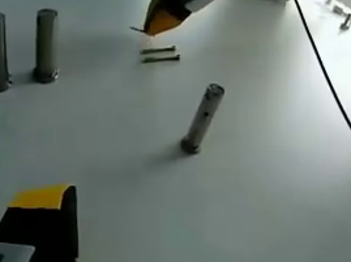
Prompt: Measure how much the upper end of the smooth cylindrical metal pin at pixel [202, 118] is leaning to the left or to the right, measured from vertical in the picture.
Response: 25 degrees to the right

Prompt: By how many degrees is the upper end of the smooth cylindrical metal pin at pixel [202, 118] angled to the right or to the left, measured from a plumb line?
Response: 0 degrees

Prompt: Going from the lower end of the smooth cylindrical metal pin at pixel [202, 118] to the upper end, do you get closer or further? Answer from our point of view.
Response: Closer

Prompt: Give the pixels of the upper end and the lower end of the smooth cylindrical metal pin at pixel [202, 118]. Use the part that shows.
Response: [218, 85] and [186, 152]

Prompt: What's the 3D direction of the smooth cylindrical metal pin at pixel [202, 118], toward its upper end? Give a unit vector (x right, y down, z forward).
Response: (0.27, -0.67, -0.69)

